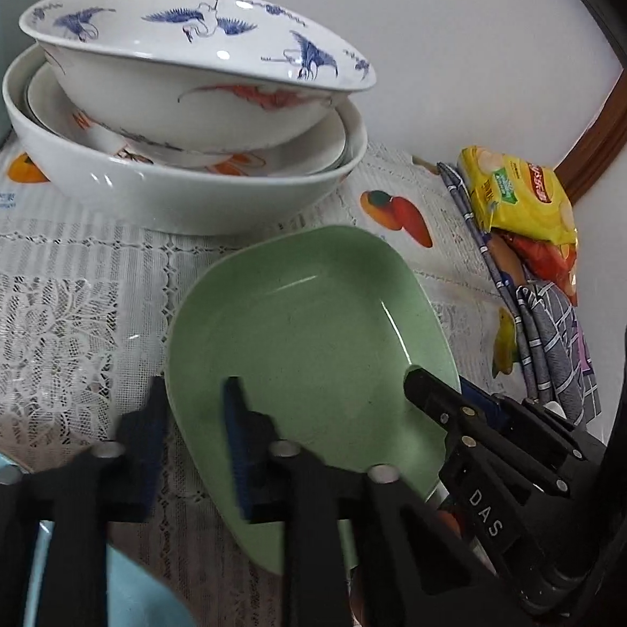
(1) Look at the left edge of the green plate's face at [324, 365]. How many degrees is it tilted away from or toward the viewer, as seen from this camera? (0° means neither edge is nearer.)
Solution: 32° toward the viewer
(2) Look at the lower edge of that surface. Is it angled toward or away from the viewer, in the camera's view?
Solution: Toward the viewer
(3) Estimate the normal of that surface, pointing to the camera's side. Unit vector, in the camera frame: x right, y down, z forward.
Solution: [0.48, -0.29, -0.83]
